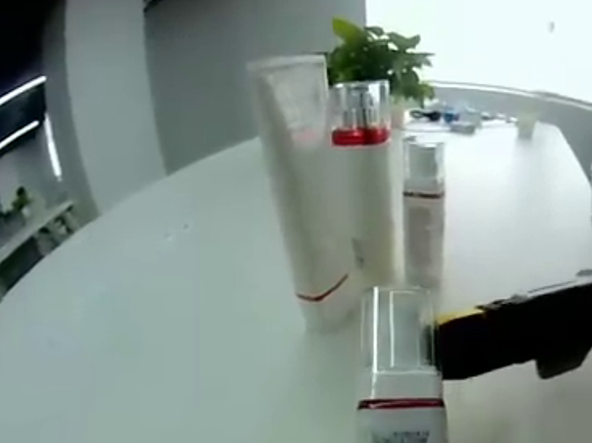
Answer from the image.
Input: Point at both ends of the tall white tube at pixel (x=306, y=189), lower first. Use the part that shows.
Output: (x=337, y=325) and (x=283, y=55)
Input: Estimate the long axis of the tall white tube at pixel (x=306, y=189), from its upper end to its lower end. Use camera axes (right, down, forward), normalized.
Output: [0.23, 0.90, 0.38]
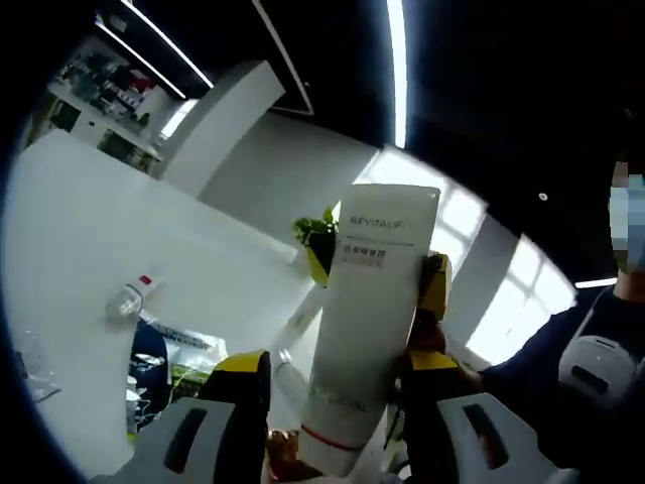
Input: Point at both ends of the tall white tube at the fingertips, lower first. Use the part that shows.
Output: (x=319, y=471) and (x=392, y=179)
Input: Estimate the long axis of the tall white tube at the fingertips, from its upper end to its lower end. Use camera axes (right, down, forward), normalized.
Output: [-0.22, 0.97, -0.14]
